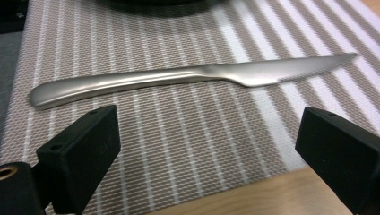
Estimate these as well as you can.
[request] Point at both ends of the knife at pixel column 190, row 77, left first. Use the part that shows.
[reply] column 27, row 90 and column 355, row 64
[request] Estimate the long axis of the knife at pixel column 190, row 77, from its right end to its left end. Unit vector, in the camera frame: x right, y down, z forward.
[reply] (-0.99, 0.09, -0.10)
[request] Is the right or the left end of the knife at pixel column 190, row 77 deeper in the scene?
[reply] right
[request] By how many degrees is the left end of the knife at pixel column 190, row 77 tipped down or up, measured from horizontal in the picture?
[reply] down by 5 degrees
